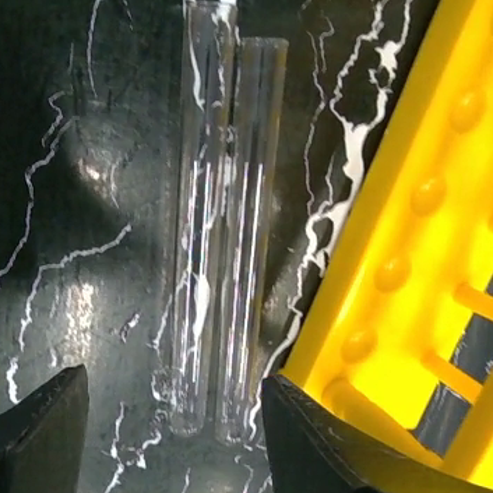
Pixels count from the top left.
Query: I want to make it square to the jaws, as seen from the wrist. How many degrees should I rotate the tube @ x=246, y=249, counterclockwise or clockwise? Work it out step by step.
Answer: Ends: upper x=261, y=38; lower x=232, y=443
Axis, lower to upper (right, down, forward): [0.06, -0.95, -0.29]
Fingers: [-0.07, -0.68, 0.73]
Result: turn it counterclockwise by 1°
